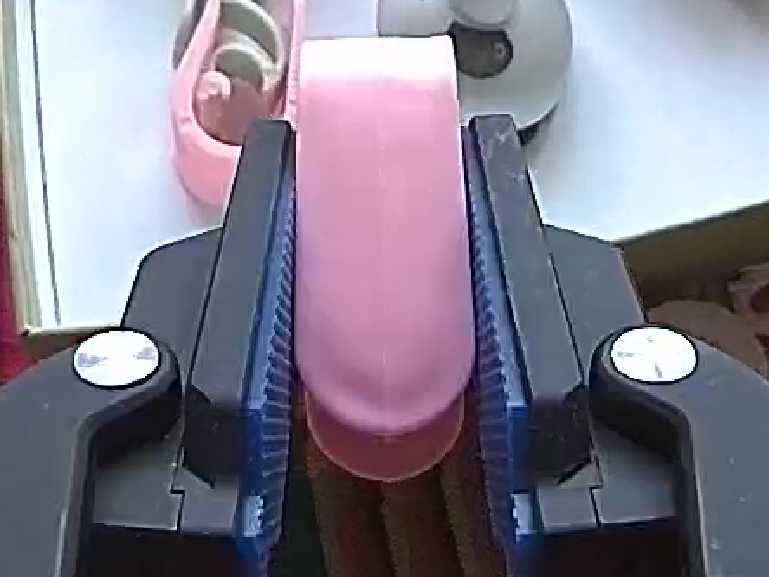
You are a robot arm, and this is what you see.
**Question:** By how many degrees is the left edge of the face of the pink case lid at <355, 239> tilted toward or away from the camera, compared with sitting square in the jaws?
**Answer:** 1 degree away

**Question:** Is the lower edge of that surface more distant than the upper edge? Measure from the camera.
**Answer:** No

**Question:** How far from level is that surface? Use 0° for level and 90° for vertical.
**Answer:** 7 degrees

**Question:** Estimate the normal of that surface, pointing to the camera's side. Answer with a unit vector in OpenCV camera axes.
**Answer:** [0.00, -0.31, -0.95]

